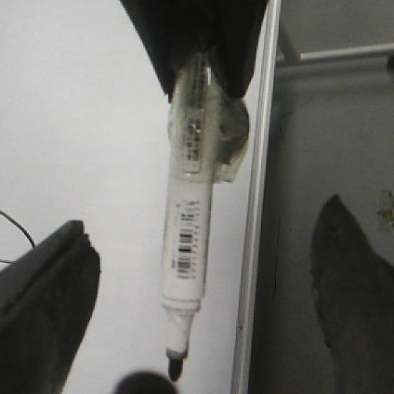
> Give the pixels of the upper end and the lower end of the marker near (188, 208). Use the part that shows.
(199, 52) and (176, 380)
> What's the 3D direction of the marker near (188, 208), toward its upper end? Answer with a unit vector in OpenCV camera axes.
(0.07, -1.00, 0.04)
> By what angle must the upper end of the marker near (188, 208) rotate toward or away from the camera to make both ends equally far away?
Turn it 1 deg toward the camera.
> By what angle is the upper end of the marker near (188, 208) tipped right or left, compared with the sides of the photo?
4 deg right.
